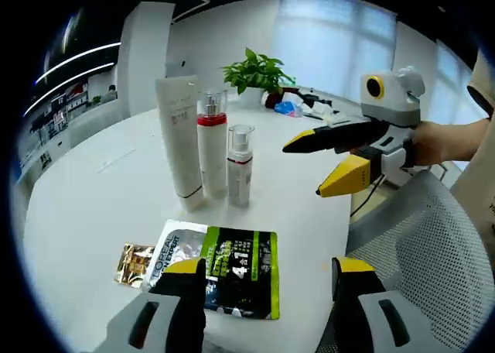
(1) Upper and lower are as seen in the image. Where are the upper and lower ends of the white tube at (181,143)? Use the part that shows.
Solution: (175,76) and (195,209)
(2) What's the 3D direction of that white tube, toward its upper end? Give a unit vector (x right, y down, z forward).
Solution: [0.03, -0.82, -0.57]
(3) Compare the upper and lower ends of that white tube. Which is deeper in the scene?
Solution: lower
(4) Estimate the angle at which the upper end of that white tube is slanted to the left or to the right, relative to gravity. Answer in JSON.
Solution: {"direction": "left", "degrees": 2}
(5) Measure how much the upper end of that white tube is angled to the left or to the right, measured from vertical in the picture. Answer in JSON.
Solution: {"direction": "left", "degrees": 8}
